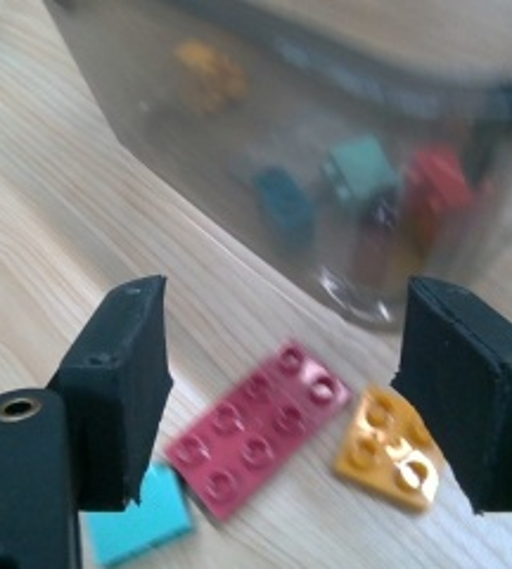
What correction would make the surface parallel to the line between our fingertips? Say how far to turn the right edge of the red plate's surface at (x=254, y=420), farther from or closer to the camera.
Turn it farther from the camera by 4 degrees.
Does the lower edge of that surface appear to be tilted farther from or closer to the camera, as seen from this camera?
Closer to the camera.
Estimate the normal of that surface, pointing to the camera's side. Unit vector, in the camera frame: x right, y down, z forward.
(-0.04, -0.49, -0.87)
